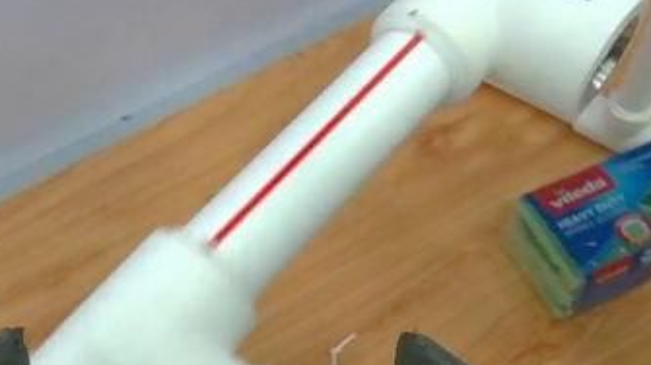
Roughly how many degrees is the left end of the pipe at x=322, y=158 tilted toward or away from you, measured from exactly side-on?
27° toward me.
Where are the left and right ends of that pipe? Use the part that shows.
x=218, y=261 and x=432, y=49
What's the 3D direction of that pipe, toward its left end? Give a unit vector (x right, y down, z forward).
(-0.64, 0.64, -0.42)
